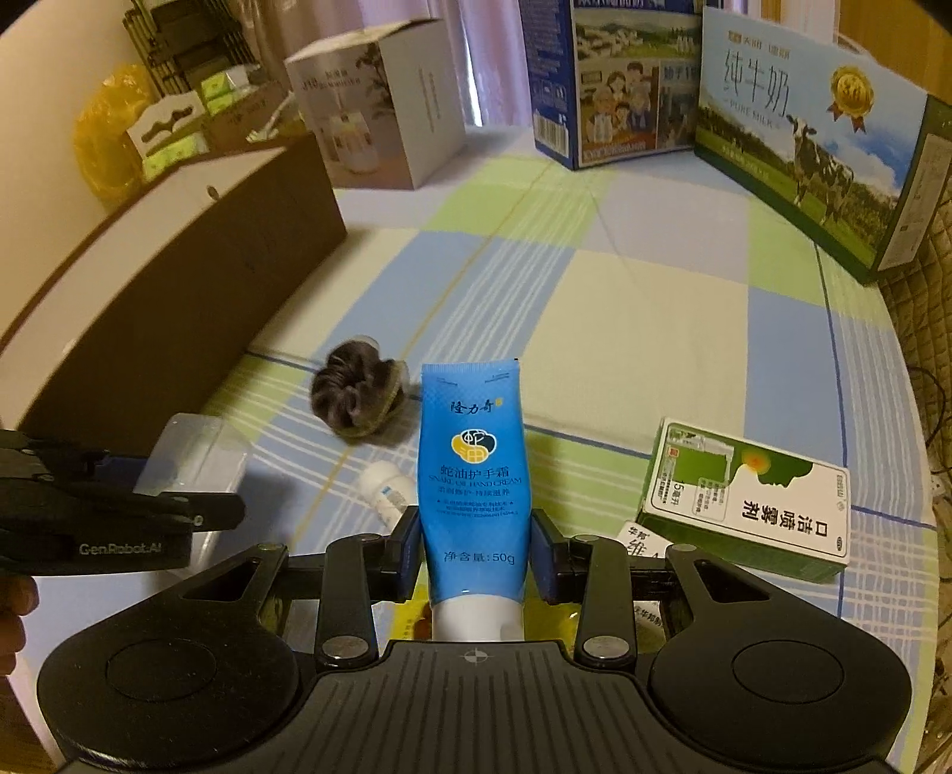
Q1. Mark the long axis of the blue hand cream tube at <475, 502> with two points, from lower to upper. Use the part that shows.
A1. <480, 642> and <470, 361>

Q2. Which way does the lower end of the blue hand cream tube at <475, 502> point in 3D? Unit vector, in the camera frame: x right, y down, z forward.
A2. (0.03, 0.74, -0.67)

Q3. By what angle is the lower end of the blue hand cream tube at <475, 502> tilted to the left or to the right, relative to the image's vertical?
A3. 2° right.

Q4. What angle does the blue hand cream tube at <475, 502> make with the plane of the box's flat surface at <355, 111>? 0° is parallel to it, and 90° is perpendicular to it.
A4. 63°.

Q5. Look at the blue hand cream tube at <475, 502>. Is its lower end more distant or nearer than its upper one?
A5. Nearer.

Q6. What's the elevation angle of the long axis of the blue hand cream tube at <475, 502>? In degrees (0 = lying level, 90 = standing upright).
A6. 4°.

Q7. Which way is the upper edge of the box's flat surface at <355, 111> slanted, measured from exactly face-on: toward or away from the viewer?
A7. Toward.

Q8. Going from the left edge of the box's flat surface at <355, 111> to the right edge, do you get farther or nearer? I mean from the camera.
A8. Nearer.

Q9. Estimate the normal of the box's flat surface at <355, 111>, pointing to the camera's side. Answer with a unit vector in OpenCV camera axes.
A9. (-0.41, 0.75, -0.51)

